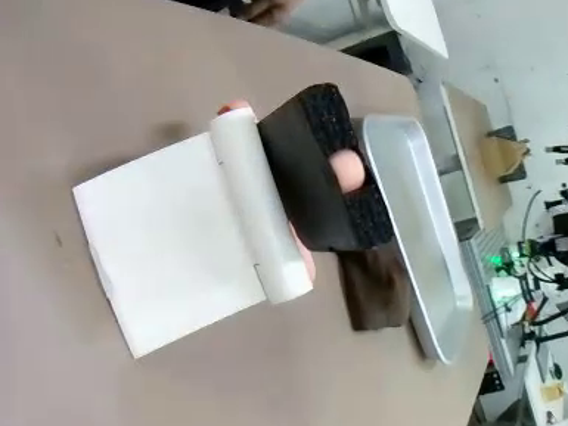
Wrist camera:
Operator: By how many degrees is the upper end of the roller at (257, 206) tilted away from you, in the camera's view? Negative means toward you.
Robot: 1
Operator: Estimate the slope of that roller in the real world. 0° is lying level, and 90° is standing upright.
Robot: 1 degree
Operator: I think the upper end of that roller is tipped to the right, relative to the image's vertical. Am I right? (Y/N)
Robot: N
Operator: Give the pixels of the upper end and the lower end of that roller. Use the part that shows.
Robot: (229, 111) and (289, 299)
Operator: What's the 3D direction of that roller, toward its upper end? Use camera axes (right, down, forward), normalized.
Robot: [-0.32, -0.95, -0.01]
